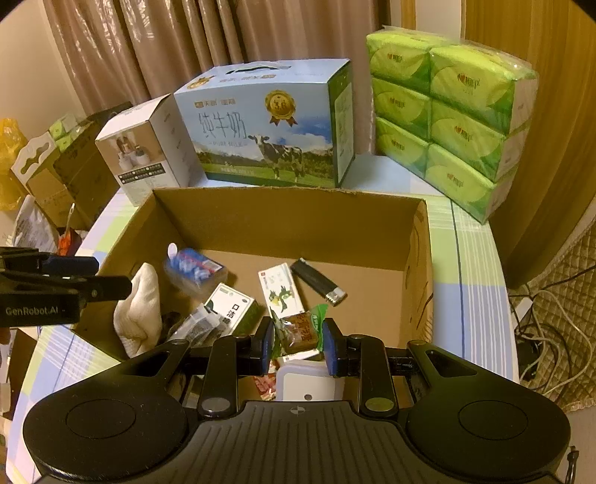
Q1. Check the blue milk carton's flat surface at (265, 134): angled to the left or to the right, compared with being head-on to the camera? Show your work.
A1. Normal (right, down, forward): [-0.37, 0.74, -0.56]
Result: left

